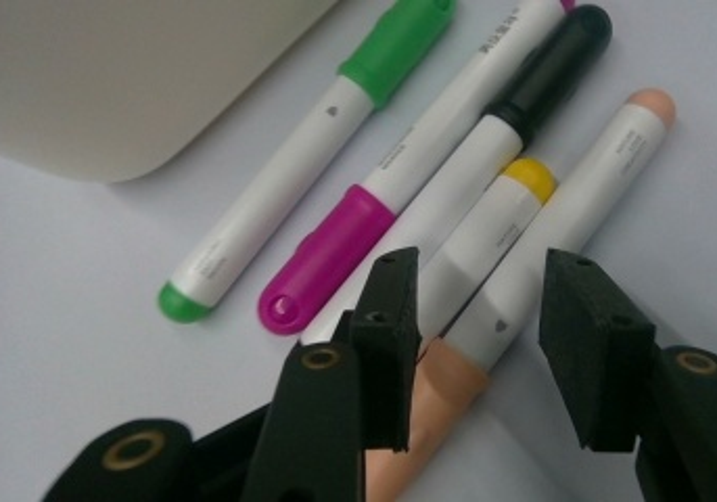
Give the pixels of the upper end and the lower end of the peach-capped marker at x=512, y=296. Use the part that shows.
x=658, y=89 and x=367, y=499
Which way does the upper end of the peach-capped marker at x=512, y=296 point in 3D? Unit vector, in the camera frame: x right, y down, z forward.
(0.61, -0.80, 0.02)
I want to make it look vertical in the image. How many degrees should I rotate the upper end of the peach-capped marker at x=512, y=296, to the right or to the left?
turn it 35° left
